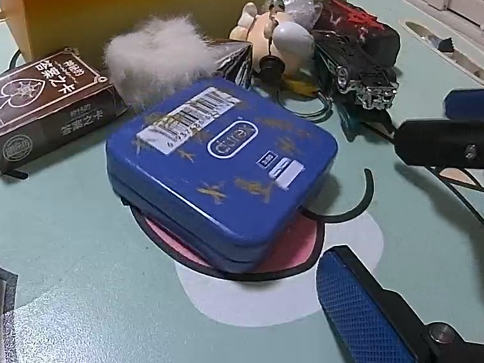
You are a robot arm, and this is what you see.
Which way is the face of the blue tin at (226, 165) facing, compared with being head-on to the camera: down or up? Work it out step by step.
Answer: Normal (right, down, forward): (0.17, -0.64, -0.75)
Result: up
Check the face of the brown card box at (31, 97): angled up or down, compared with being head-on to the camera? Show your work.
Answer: Normal (right, down, forward): (0.16, -0.62, -0.77)
Result: up
